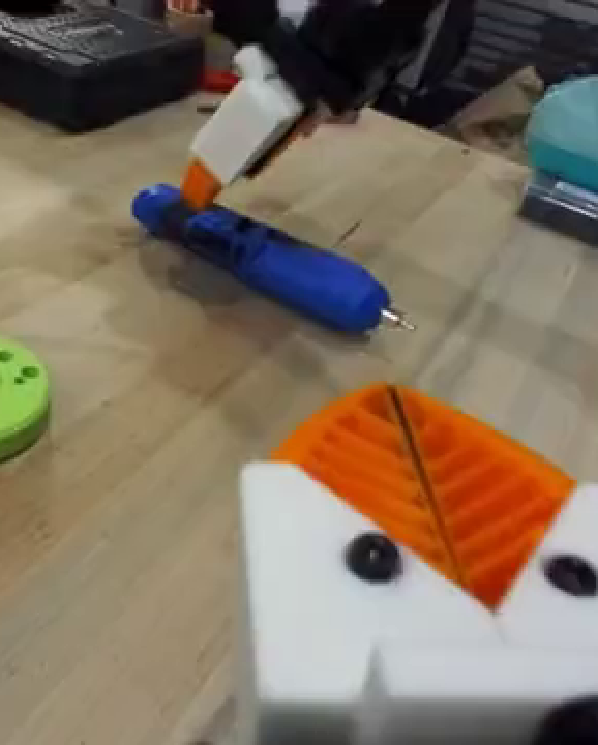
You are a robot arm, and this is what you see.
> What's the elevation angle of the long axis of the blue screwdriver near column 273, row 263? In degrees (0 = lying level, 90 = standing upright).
2°
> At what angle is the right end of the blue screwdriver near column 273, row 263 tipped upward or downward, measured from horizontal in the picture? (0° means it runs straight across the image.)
downward by 24°
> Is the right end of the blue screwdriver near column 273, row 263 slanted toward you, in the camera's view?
yep
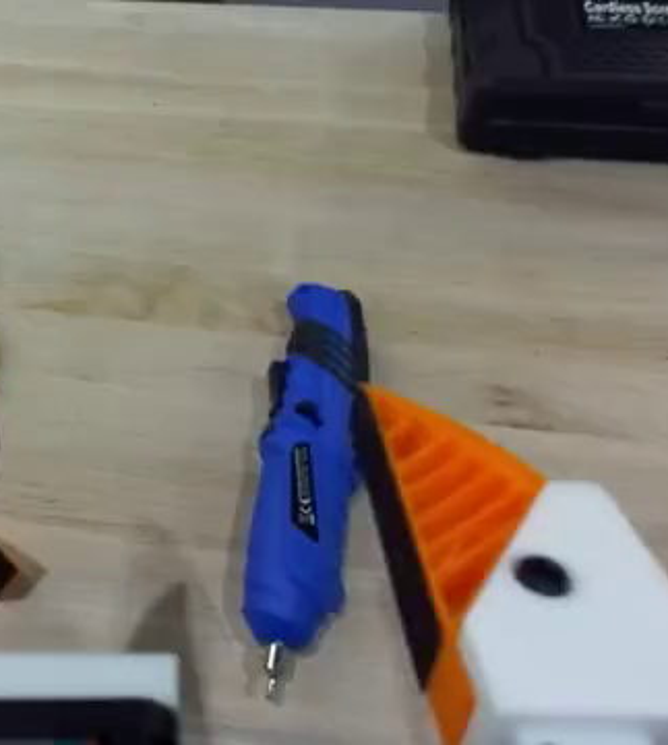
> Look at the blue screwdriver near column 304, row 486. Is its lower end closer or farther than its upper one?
closer
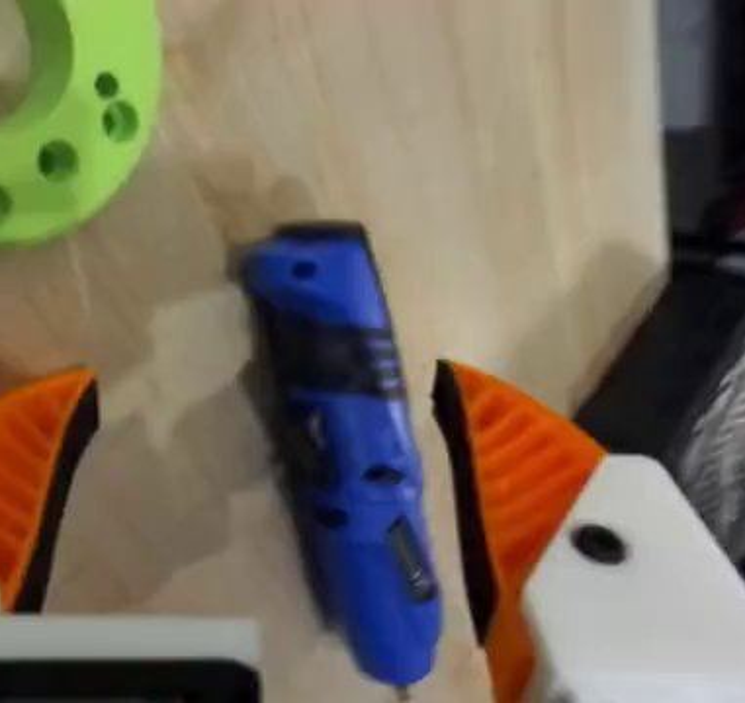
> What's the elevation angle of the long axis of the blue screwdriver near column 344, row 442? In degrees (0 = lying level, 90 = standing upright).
4°
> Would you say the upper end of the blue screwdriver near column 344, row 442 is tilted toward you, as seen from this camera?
yep
